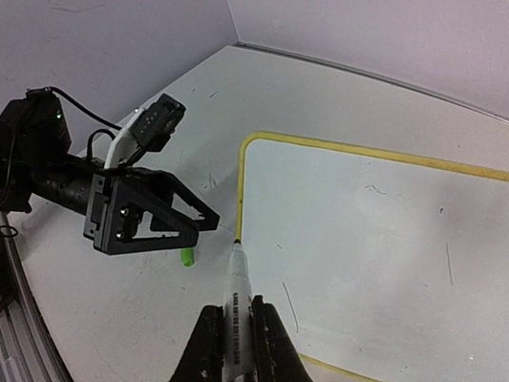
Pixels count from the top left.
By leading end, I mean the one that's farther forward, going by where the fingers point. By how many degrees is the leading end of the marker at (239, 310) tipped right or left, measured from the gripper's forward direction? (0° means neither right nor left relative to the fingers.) right by 1 deg
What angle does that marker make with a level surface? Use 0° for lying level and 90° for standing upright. 30 deg
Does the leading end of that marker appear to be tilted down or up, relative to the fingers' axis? down
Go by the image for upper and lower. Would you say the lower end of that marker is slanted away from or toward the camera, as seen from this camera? toward the camera
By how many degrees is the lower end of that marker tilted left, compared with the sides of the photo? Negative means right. 1
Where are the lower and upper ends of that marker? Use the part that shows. (238, 381) and (240, 240)
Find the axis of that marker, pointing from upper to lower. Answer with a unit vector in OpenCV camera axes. x=0.04, y=0.32, z=-0.95
